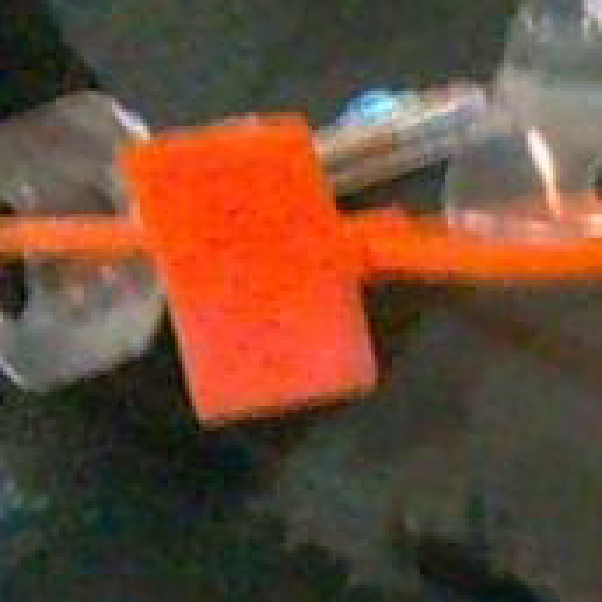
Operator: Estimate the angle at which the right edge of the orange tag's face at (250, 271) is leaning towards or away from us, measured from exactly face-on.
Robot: 18° towards us
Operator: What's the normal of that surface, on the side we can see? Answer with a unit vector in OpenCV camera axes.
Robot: [-0.28, 0.04, -0.96]
